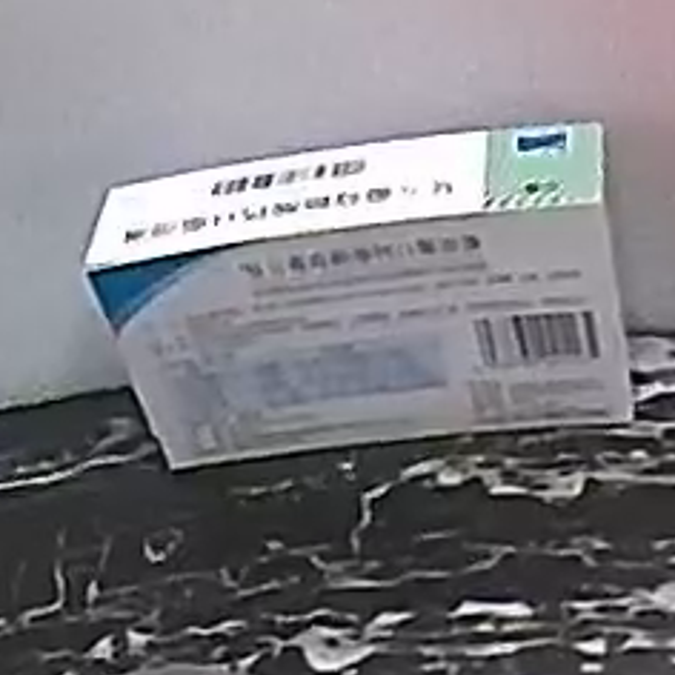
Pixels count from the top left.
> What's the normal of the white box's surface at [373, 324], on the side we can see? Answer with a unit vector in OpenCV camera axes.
(-0.08, 0.59, -0.80)
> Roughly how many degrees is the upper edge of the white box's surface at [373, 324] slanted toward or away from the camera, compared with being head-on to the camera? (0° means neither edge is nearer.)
Toward the camera by 36 degrees.
